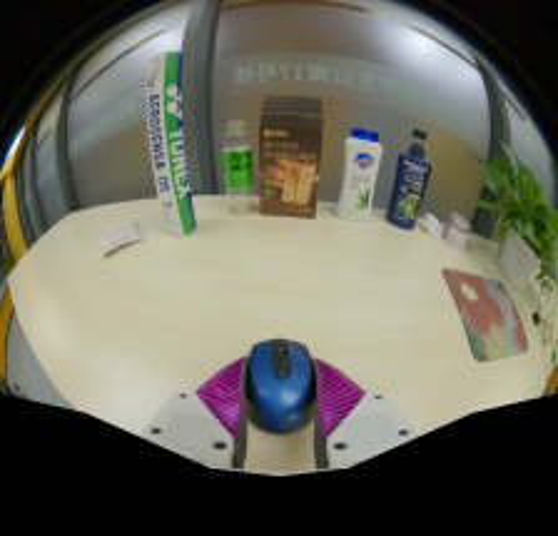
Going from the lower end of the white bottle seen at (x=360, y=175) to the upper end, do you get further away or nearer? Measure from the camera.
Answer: nearer
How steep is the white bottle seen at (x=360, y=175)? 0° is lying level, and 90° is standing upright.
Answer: 89°
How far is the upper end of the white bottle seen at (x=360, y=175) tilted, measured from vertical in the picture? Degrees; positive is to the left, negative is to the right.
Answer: -10
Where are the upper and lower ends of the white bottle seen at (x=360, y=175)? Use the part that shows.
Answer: (x=366, y=130) and (x=351, y=220)
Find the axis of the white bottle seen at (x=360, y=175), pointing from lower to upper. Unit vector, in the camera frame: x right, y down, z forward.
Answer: (0.03, -0.77, -0.63)
